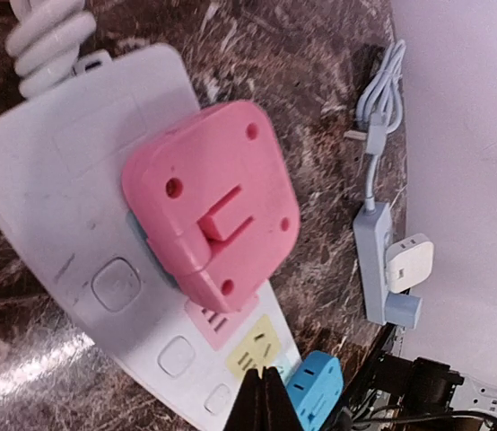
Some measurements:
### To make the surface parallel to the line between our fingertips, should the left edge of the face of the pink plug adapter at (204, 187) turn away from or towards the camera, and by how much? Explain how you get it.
Normal (right, down, forward): (0.71, 0.13, -0.69)
Line between the fingertips: (1.00, -0.02, -0.04)
Result: Turn it away from the camera by 47°

